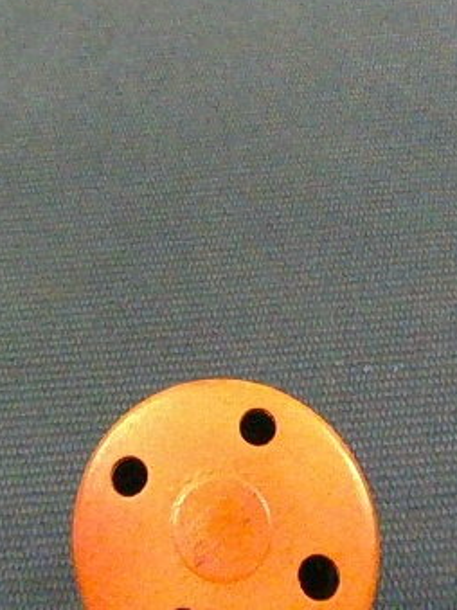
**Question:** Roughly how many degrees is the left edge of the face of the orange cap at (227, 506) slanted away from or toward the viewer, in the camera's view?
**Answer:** 0°

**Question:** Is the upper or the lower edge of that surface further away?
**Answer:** upper

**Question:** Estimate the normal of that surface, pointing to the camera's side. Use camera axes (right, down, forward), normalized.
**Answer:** [0.00, -0.42, -0.91]

